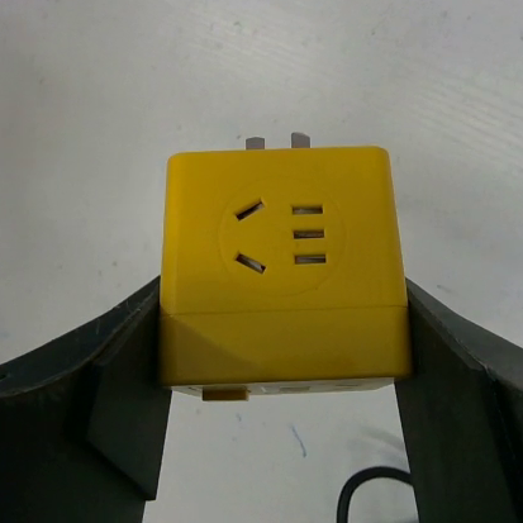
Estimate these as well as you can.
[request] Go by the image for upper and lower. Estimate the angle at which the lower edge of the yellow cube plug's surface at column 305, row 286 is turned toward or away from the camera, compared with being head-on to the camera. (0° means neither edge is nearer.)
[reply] 12° toward
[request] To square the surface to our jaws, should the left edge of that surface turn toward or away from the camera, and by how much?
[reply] 0°
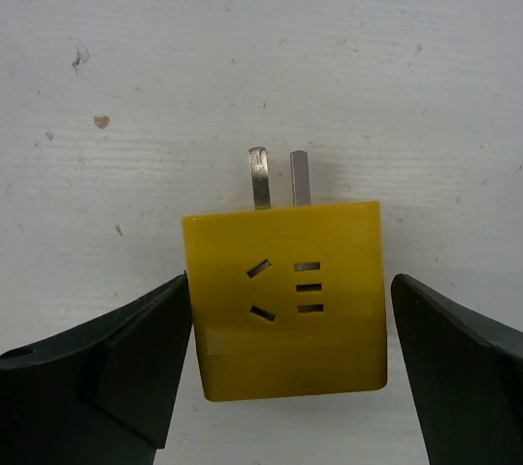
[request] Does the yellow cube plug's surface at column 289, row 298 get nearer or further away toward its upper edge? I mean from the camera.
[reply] Nearer
